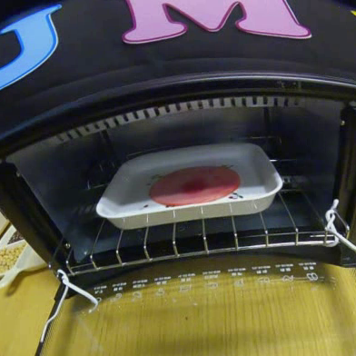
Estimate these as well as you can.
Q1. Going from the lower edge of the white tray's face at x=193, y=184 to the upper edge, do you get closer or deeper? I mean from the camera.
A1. deeper

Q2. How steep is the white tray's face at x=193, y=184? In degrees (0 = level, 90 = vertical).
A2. 2 degrees

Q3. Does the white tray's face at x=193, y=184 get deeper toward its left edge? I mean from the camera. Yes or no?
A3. yes

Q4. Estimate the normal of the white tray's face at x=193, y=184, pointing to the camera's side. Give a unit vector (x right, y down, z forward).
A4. x=-0.22, y=-0.85, z=-0.48

